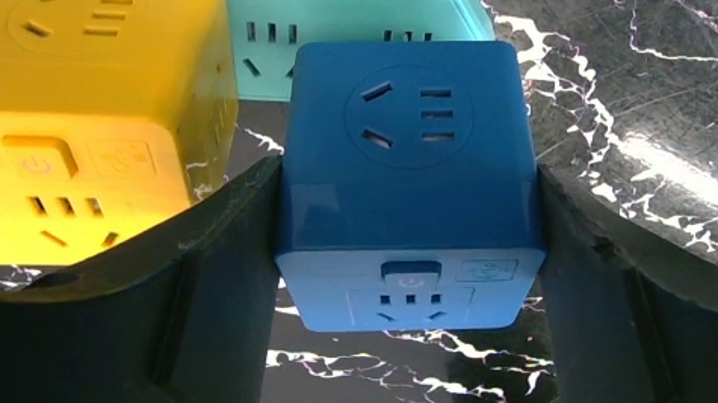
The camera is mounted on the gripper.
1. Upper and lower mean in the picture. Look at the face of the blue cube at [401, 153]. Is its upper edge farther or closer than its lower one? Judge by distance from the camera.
Farther.
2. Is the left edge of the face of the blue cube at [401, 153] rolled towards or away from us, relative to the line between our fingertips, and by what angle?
2° towards.
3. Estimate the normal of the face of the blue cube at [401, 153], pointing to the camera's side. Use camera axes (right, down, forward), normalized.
x=-0.05, y=-0.46, z=-0.89
